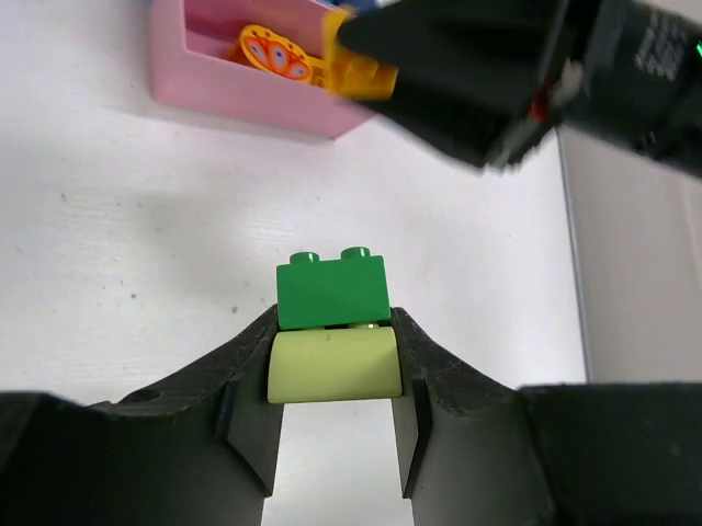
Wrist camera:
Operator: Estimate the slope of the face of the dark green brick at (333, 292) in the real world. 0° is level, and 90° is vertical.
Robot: 38°
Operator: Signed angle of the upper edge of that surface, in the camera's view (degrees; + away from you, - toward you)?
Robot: 15
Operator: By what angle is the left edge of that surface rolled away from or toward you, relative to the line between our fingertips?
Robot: 2° toward me
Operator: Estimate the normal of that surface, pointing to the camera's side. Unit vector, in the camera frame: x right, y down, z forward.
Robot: x=0.02, y=-0.33, z=-0.95
